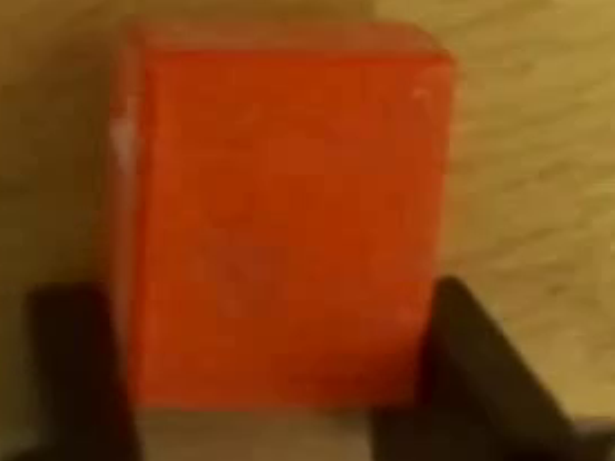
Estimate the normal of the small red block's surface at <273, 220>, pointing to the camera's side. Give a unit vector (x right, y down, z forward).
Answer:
x=0.21, y=0.27, z=-0.94
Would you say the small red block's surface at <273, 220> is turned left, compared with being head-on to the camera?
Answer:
no
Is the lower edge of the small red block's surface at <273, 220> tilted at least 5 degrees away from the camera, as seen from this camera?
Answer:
yes
